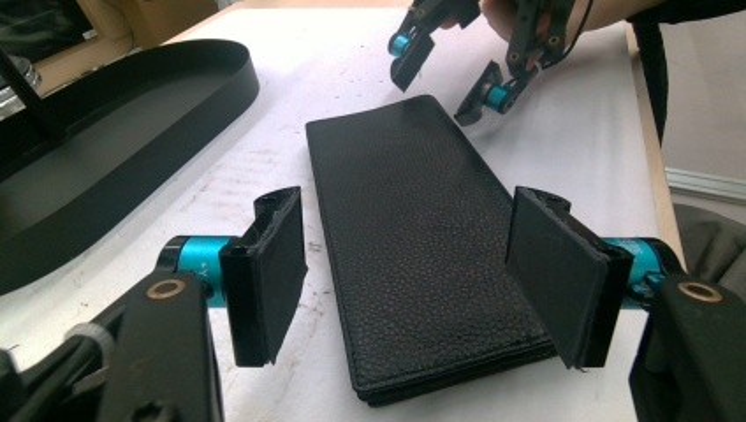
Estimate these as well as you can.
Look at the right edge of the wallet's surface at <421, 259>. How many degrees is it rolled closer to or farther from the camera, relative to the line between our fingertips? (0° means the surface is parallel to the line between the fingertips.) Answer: 7 degrees closer to the camera
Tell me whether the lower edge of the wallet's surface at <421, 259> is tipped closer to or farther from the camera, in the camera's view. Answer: Closer to the camera
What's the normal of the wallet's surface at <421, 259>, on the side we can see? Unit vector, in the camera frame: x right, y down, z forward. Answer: x=-0.12, y=-0.71, z=-0.69
